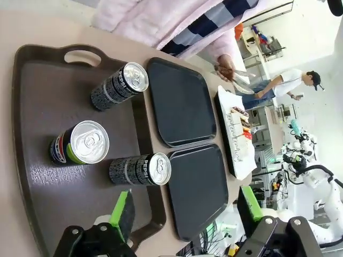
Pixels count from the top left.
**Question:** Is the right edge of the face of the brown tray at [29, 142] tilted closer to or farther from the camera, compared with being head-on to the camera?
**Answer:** farther from the camera

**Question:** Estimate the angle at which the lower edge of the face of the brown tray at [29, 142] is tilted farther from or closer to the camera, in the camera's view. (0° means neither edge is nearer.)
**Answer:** closer to the camera by 8 deg

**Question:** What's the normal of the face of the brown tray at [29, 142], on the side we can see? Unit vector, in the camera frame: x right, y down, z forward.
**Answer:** x=0.76, y=-0.19, z=-0.62

